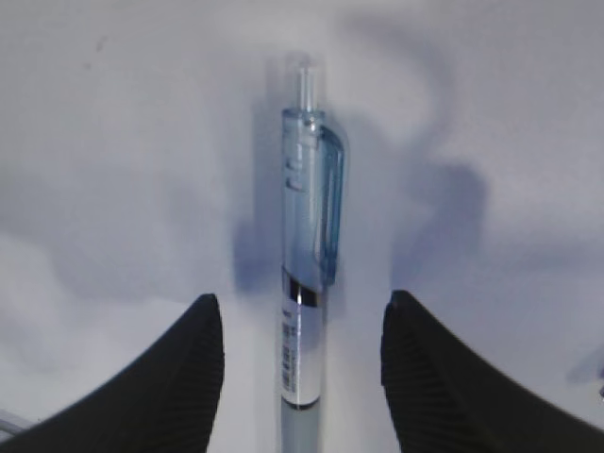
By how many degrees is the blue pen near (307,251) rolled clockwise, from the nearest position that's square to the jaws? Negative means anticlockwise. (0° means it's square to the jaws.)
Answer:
1
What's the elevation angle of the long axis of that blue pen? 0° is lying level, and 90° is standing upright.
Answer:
4 degrees
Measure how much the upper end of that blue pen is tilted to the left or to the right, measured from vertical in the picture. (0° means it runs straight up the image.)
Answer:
2 degrees to the right
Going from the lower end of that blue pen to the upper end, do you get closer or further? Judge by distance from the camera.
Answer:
Closer
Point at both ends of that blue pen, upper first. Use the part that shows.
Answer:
(312,65) and (301,452)
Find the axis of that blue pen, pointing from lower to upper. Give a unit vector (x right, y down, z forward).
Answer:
x=0.02, y=-0.96, z=-0.29
